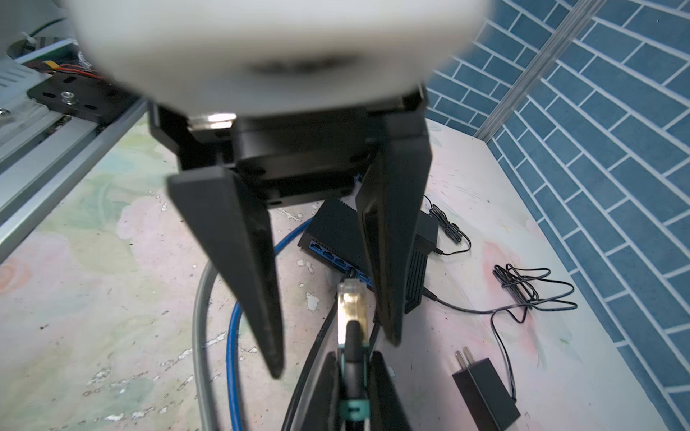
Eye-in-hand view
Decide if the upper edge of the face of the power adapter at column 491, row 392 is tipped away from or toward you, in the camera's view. Away
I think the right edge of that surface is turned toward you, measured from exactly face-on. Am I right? No
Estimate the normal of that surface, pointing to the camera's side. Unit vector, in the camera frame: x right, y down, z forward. (0.34, -0.64, -0.69)
